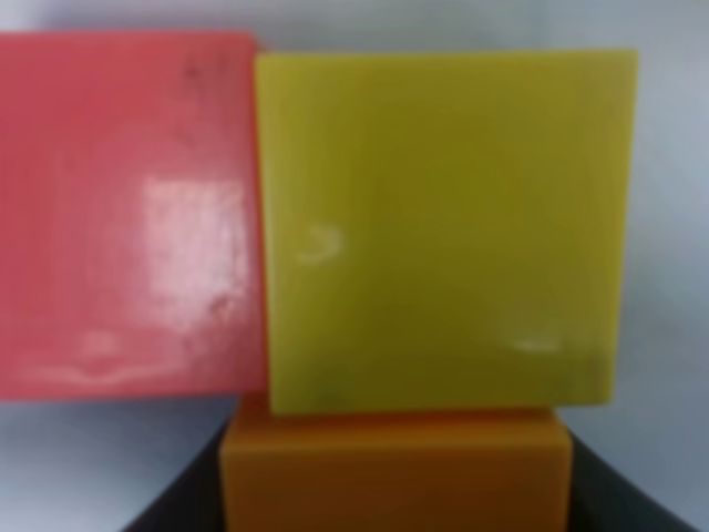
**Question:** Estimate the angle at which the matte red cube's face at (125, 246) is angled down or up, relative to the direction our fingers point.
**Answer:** 14 degrees up

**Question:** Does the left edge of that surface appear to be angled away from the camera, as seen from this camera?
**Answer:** yes

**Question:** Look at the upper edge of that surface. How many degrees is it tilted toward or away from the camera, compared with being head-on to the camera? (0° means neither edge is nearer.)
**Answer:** 7 degrees toward the camera

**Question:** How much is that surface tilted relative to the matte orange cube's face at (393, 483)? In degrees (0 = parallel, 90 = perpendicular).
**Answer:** 9 degrees

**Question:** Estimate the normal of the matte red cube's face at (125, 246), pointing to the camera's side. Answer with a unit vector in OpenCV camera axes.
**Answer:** [-0.10, 0.14, -0.99]

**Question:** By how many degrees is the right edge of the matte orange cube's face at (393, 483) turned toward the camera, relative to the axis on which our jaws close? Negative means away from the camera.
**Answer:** -1

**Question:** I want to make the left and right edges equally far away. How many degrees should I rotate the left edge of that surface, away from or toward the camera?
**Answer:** turn it 5 degrees away from the camera

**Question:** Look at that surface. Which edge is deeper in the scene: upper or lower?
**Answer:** the lower edge

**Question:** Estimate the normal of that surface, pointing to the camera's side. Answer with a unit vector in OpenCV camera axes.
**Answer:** [0.02, 0.23, -0.97]

